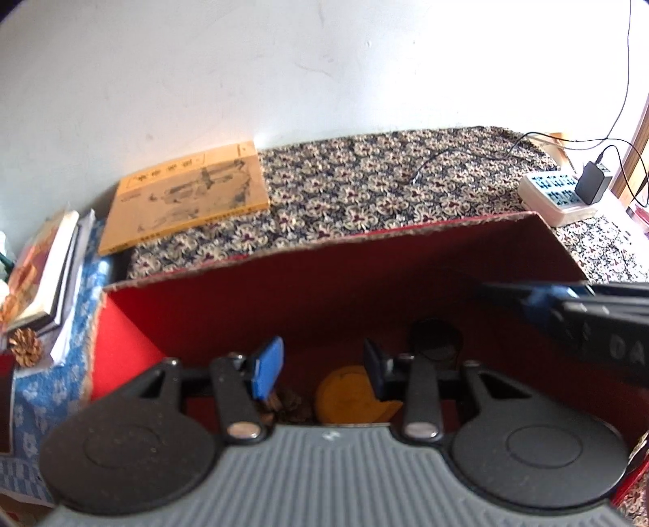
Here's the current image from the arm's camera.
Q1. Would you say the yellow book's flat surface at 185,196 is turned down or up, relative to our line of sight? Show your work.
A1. Normal (right, down, forward): [-0.01, -0.61, -0.80]
Result: Up

